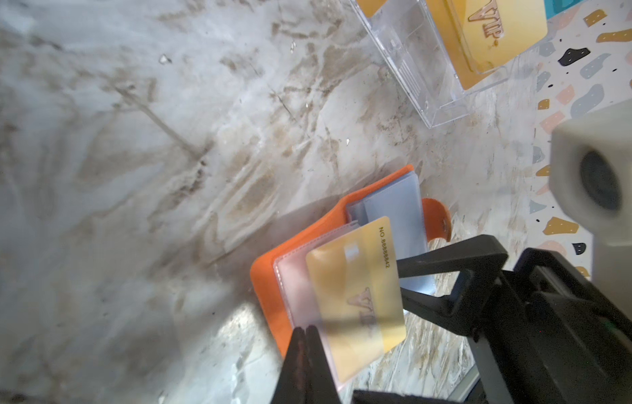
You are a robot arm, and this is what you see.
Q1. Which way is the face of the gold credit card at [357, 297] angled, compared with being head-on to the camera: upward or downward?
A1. Down.

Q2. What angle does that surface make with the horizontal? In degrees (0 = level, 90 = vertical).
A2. 15°.

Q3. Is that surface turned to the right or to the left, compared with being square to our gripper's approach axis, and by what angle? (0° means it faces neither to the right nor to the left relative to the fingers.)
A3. Right by 23°.

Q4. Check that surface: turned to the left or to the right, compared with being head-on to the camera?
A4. Right.

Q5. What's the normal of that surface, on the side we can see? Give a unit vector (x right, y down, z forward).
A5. [0.43, 0.13, -0.89]

